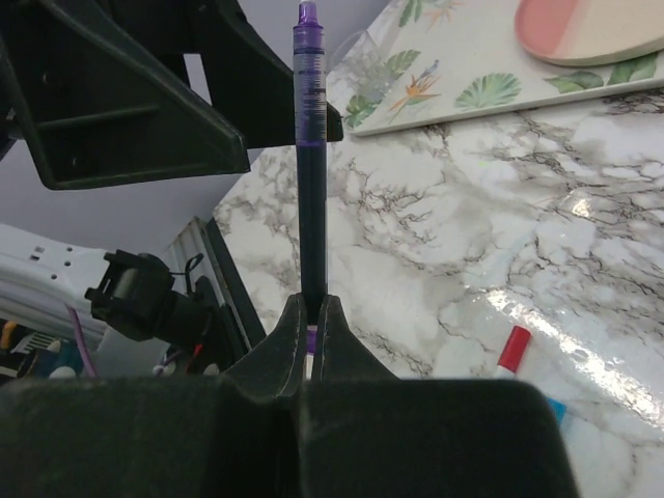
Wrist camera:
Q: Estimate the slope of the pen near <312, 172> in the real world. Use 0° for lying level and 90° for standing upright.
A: 40 degrees
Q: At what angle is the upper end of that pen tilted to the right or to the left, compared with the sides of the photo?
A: left by 1 degree
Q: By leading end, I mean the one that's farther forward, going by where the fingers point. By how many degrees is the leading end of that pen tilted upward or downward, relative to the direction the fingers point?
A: up by 59 degrees
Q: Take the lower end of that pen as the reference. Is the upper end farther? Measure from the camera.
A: nope
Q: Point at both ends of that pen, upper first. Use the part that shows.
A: <309, 0> and <314, 324>
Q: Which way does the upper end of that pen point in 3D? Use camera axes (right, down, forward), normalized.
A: x=0.00, y=-0.95, z=-0.32
